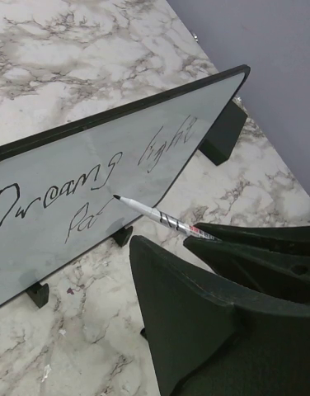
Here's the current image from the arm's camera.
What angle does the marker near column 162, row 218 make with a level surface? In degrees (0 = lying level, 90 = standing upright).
23°

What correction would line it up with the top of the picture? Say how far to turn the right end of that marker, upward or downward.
Turn it 24° up

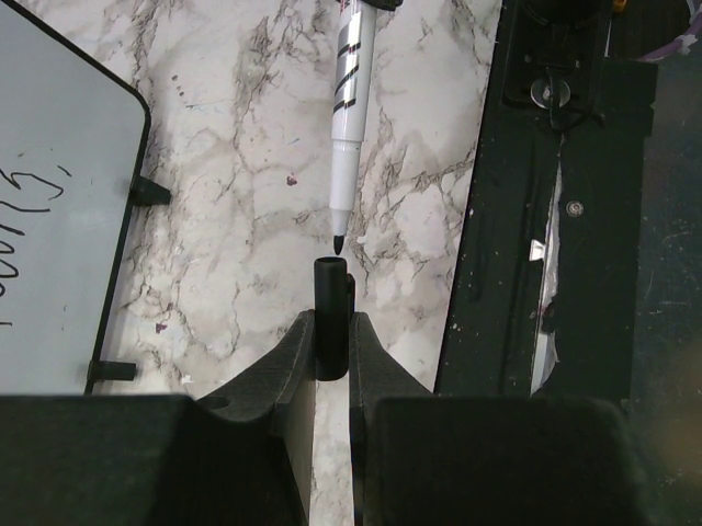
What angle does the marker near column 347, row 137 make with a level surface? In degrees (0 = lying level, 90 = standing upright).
32°

